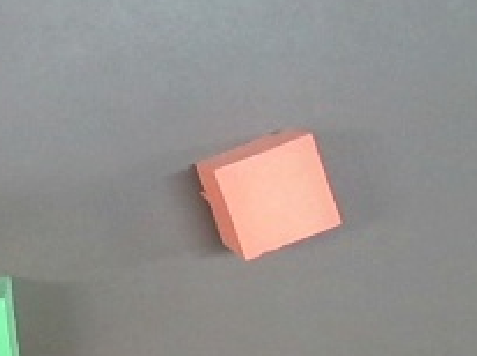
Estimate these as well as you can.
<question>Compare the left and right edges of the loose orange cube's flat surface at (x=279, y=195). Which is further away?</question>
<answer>The right edge</answer>
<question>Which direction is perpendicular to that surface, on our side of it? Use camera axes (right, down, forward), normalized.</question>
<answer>(0.22, 0.09, -0.97)</answer>
